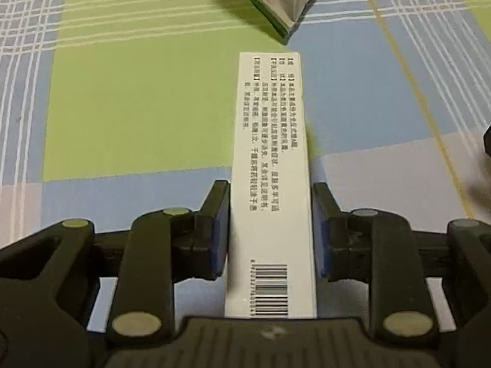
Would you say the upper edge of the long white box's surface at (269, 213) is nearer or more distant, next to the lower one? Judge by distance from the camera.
More distant.
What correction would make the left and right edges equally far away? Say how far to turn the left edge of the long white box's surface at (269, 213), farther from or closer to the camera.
0 degrees.
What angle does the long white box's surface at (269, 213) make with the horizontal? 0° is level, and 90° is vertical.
5 degrees.
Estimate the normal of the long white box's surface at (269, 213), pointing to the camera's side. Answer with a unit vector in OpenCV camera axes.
(-0.04, -0.48, -0.88)
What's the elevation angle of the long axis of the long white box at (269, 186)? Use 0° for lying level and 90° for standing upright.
4 degrees.
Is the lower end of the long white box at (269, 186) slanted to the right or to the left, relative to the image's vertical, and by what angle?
To the right by 2 degrees.
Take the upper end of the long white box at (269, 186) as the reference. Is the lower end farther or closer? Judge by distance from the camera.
Closer.
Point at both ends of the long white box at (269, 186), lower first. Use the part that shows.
(274, 319) and (264, 52)
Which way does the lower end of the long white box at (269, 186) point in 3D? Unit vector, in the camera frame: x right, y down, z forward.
(0.00, 0.88, -0.48)
